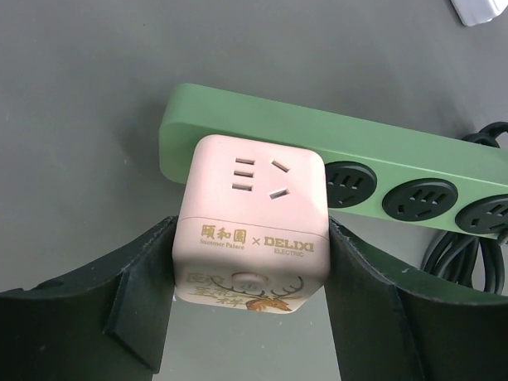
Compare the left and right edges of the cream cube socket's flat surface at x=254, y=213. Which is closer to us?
left
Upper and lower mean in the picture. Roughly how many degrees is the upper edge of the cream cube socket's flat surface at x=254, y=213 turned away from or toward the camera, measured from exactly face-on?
27 deg away
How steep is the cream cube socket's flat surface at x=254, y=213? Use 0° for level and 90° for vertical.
35 deg
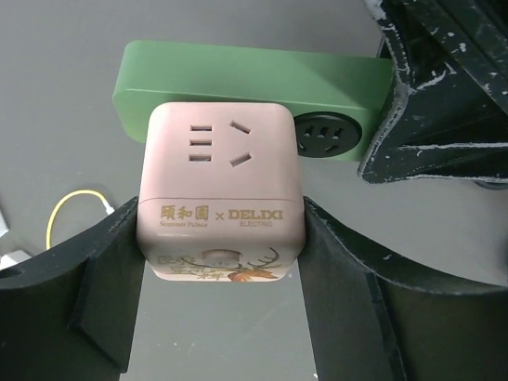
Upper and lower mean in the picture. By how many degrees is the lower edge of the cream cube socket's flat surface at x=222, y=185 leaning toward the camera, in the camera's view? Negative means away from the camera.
26
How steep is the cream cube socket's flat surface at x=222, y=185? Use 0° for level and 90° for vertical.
41 deg
